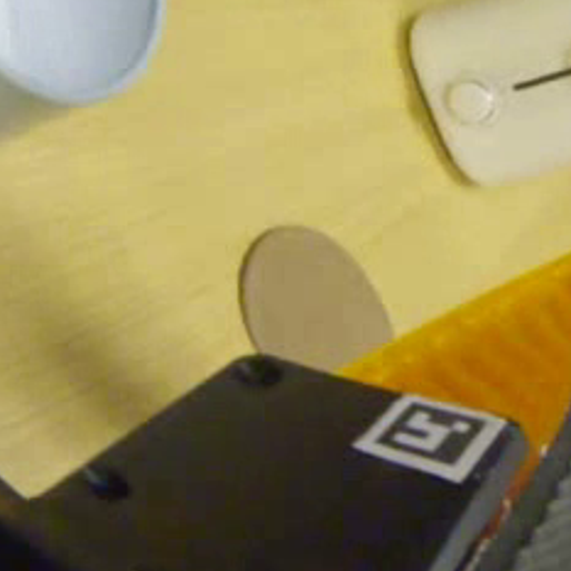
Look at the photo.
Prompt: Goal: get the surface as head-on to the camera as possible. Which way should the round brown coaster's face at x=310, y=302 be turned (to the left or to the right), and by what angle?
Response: turn it left by 47 degrees

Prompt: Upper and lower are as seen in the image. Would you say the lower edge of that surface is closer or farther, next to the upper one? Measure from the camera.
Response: closer

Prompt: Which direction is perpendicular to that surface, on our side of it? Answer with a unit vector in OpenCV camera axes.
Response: (0.70, -0.17, -0.69)

